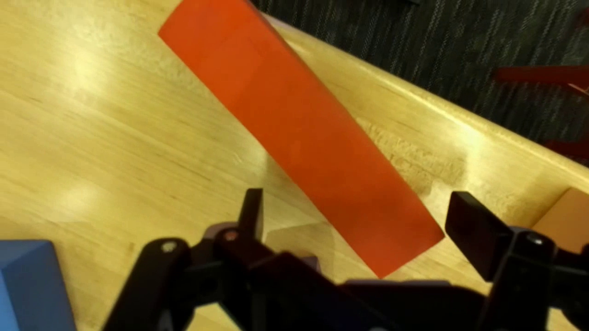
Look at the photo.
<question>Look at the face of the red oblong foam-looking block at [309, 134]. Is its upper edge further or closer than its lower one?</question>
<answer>Closer</answer>
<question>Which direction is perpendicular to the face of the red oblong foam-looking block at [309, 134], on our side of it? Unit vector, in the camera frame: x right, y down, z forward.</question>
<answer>x=-0.13, y=0.26, z=-0.96</answer>
